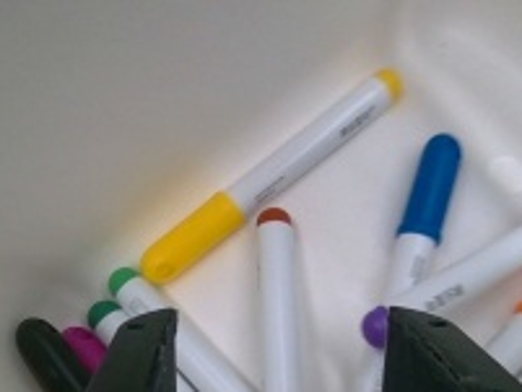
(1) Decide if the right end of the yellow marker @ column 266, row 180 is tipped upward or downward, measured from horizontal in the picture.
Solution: upward
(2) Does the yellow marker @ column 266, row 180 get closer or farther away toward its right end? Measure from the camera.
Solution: farther away
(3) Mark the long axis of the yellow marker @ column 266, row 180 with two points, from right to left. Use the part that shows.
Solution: column 398, row 75 and column 145, row 276
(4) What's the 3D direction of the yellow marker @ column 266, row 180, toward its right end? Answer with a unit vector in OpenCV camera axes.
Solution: [0.76, -0.60, 0.25]
